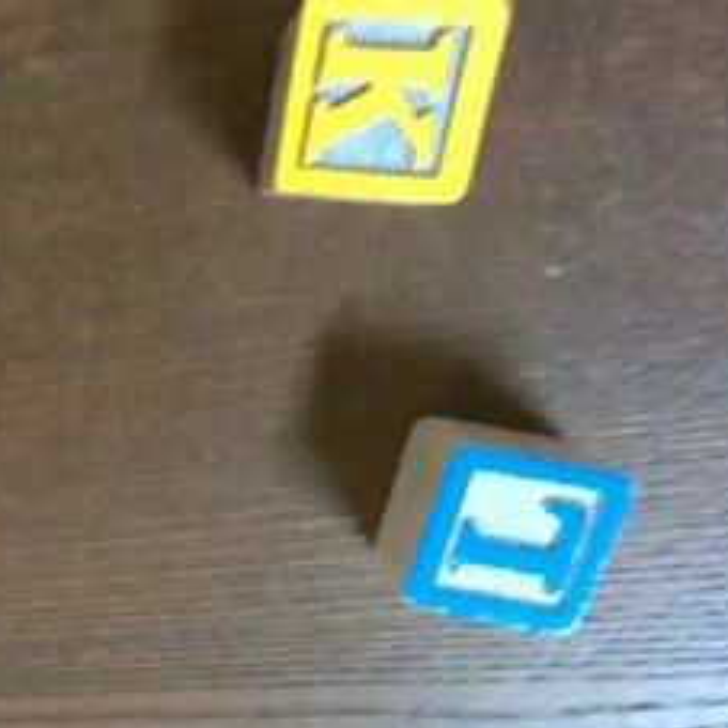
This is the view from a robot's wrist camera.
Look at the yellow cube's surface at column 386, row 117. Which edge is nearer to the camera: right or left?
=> The left edge
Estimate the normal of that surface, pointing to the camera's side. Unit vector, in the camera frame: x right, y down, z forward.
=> x=0.16, y=0.18, z=-0.97
